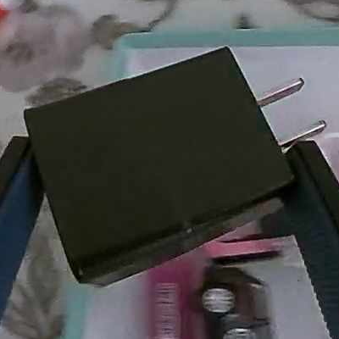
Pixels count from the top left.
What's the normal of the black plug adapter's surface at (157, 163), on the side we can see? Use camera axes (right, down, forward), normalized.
x=-0.04, y=-0.25, z=-0.97

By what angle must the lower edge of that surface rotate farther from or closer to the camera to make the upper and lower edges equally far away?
Turn it farther from the camera by 15 degrees

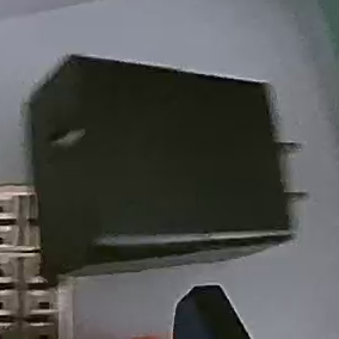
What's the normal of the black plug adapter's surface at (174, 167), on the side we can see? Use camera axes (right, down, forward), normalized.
x=0.53, y=-0.27, z=-0.80

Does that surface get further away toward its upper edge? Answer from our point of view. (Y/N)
Y

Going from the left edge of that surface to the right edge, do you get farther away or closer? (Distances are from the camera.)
Farther away

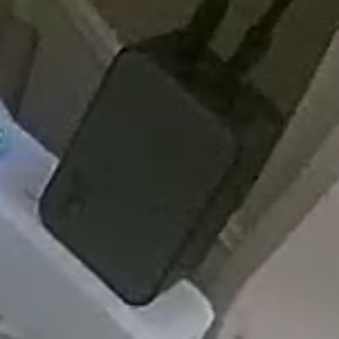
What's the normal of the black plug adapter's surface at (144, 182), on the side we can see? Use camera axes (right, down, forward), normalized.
x=-0.40, y=0.25, z=-0.88

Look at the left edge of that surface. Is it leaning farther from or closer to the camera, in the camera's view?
Farther

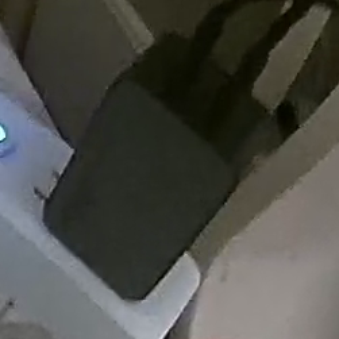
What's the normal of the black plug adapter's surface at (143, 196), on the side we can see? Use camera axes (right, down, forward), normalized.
x=-0.38, y=0.46, z=-0.80

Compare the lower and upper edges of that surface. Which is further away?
Lower

